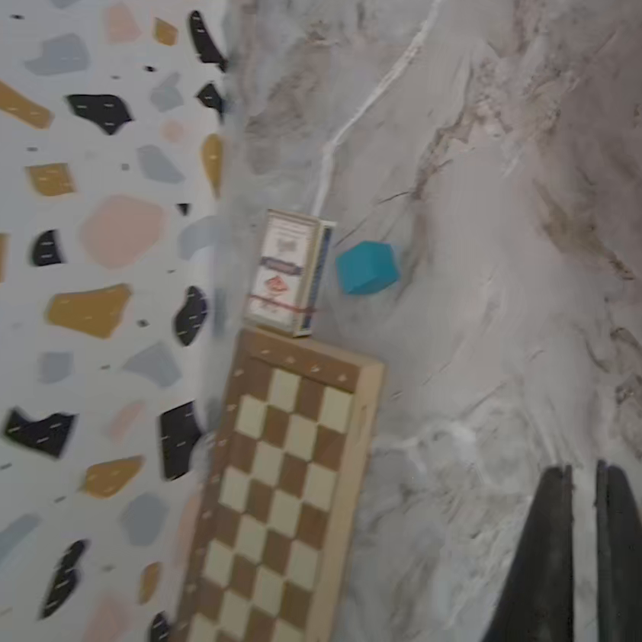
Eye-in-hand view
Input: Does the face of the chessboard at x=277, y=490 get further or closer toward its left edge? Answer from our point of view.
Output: Further.
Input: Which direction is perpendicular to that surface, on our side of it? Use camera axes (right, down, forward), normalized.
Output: x=-0.70, y=0.02, z=-0.72
